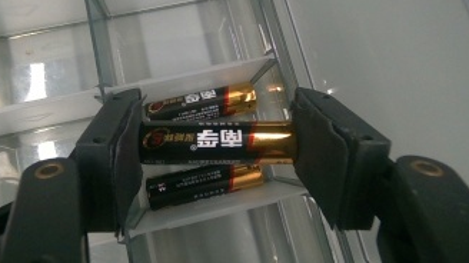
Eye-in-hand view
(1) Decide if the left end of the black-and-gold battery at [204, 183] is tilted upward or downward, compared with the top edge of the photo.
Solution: down
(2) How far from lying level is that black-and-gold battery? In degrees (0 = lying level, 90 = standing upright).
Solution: 0°
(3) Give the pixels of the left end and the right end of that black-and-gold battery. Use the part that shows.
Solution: [146, 193] and [262, 173]
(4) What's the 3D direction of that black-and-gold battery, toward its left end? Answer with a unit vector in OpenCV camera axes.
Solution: x=-0.97, y=0.17, z=-0.17
